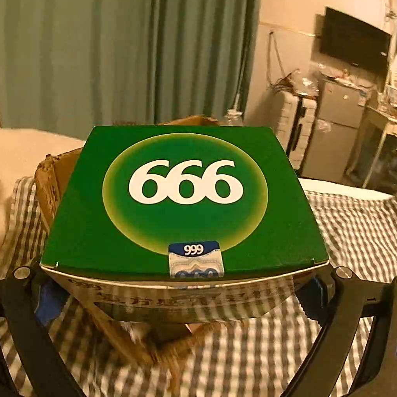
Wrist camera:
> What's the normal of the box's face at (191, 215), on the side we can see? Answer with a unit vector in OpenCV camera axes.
x=0.05, y=-0.59, z=-0.80
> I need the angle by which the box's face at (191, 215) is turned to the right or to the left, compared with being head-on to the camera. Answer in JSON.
{"direction": "right", "degrees": 2}
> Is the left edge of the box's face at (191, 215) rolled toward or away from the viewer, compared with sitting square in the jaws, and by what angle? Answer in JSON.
{"direction": "none", "degrees": 0}
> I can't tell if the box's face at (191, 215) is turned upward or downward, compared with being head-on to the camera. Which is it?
Up
